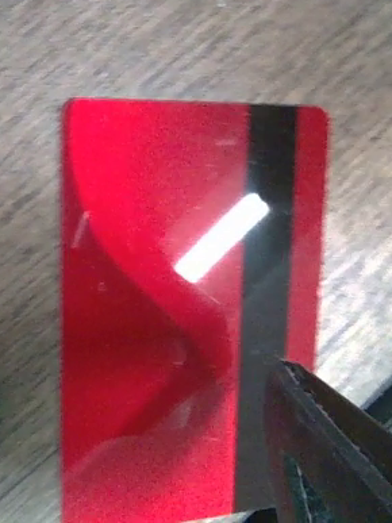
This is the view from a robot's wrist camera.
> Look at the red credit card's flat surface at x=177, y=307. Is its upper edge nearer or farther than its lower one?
nearer
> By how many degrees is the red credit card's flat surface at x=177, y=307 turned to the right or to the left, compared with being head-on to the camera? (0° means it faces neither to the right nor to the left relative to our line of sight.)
19° right
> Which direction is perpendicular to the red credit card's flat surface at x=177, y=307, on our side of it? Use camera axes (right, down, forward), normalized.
[0.35, 0.22, -0.91]
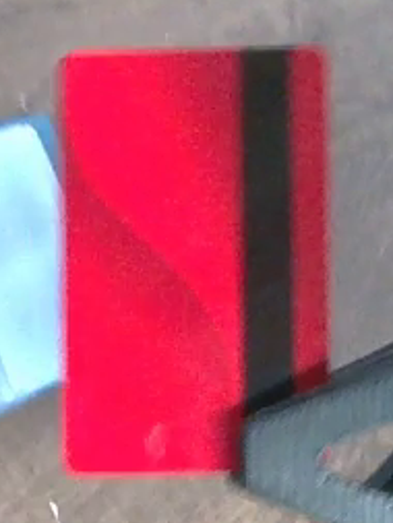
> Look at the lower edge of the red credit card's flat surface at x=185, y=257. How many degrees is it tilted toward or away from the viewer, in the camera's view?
5° toward
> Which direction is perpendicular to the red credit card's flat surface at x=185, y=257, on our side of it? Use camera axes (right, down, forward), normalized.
[0.25, -0.08, -0.96]
